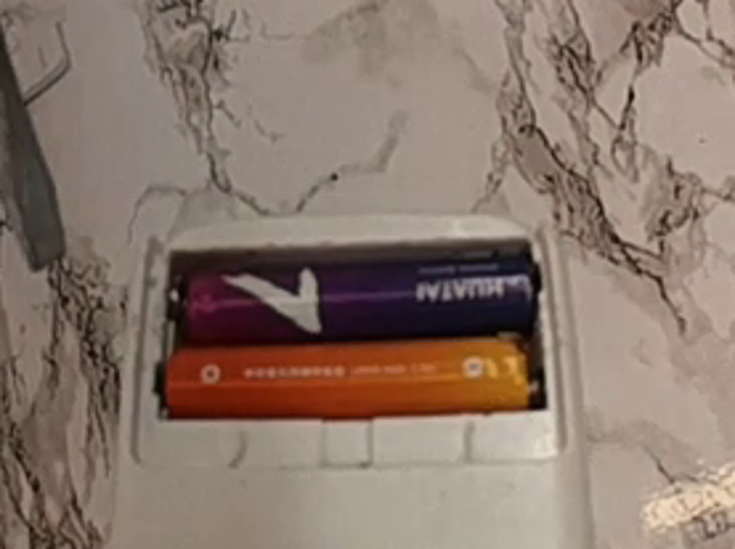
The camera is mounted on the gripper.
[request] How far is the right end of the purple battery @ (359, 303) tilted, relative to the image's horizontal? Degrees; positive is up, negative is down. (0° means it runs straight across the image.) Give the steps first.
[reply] Ends: right (535, 294); left (183, 309)
Result: 2
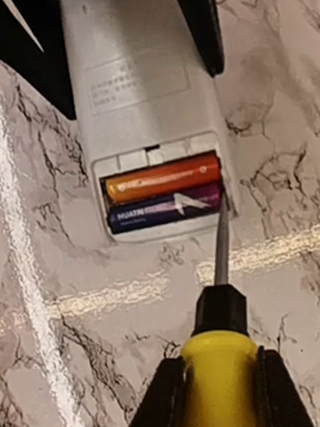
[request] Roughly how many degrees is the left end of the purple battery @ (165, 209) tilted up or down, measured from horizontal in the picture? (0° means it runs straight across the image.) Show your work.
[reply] Ends: left (108, 224); right (222, 194)
Result: 15 deg down.
